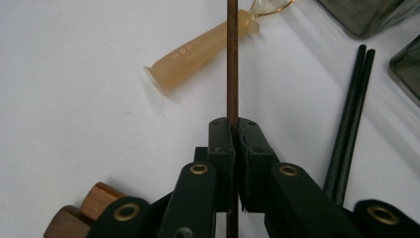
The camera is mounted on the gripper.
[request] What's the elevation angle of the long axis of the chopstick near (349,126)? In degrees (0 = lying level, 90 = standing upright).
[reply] 1 degree
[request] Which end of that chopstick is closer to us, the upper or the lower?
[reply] the lower end
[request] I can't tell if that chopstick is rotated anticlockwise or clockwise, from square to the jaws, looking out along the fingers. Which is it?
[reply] clockwise
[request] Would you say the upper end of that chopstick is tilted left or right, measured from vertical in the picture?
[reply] right
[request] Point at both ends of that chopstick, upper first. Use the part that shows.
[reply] (368,45) and (331,202)
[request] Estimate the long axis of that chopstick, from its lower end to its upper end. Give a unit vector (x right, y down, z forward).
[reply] [0.42, -0.84, 0.34]
